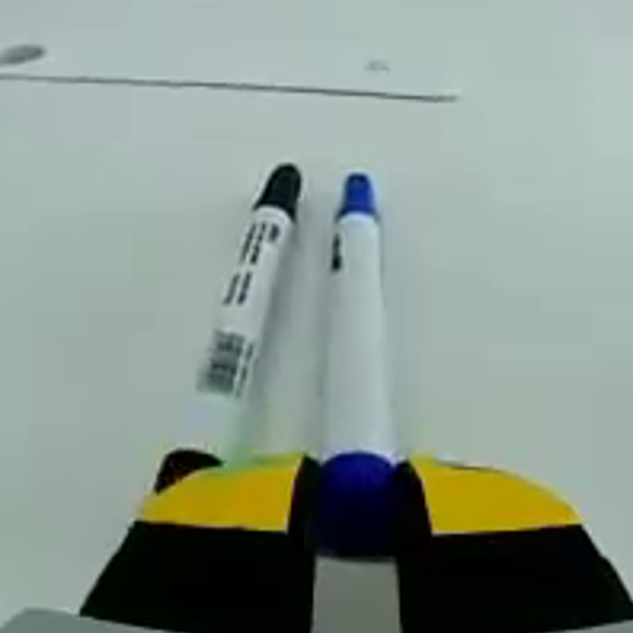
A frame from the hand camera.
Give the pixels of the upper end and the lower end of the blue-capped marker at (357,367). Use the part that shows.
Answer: (355,174) and (358,557)
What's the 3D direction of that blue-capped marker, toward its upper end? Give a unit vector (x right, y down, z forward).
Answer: x=0.04, y=-0.61, z=0.79
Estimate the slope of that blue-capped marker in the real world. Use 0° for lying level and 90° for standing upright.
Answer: 1 degree
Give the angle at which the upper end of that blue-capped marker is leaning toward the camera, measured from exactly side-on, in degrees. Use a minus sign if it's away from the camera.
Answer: -53
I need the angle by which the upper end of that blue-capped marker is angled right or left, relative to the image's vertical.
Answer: 0 degrees
